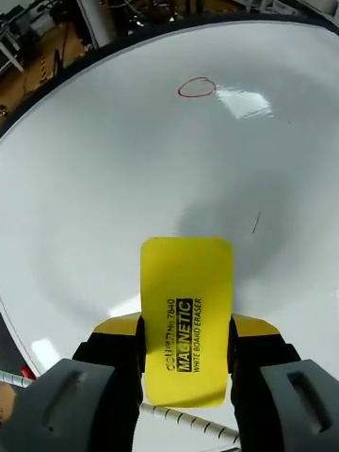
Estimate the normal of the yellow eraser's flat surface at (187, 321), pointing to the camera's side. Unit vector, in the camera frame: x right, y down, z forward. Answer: [-0.07, -0.22, -0.97]
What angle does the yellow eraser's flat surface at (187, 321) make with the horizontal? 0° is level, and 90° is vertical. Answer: 7°.
